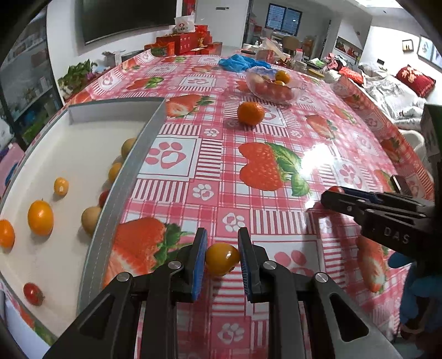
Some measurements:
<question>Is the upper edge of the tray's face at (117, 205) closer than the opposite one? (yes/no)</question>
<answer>Yes</answer>
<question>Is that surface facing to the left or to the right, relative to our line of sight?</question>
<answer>Right</answer>
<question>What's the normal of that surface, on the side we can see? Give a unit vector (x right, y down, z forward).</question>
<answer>(0.98, 0.17, 0.10)</answer>
